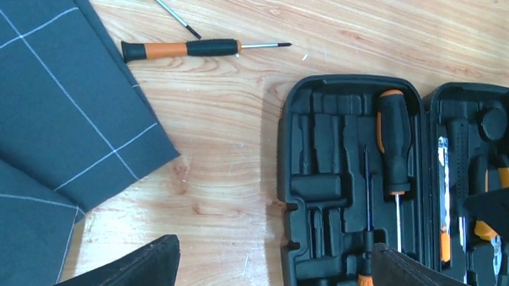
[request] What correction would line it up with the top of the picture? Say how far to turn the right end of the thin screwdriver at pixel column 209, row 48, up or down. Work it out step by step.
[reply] Ends: right column 291, row 44; left column 122, row 52
Result: Turn it 3° down.
